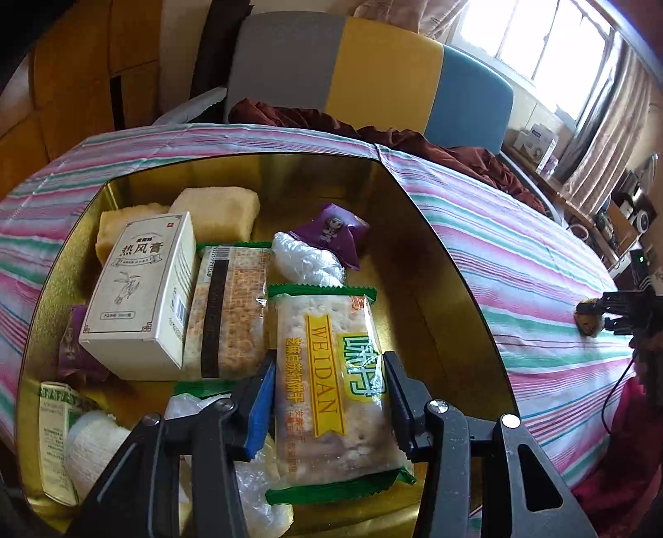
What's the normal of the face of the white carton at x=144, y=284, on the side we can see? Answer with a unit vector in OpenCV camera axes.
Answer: x=0.18, y=-0.68, z=-0.71
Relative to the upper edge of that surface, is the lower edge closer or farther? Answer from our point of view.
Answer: Closer
